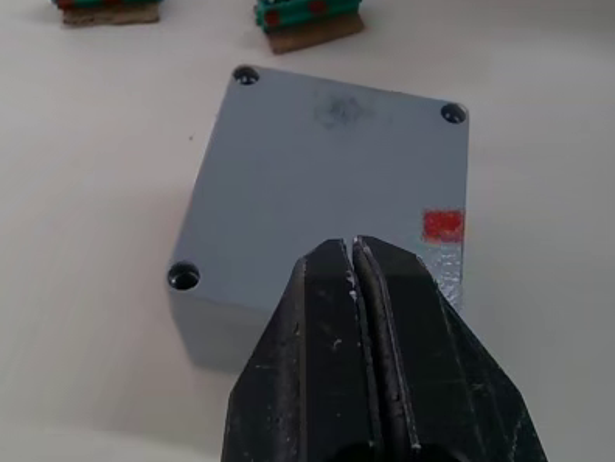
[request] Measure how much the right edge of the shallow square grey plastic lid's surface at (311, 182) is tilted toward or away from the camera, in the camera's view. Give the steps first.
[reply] Normal (right, down, forward): x=0.08, y=-0.50, z=-0.86
Result: Away by 6°
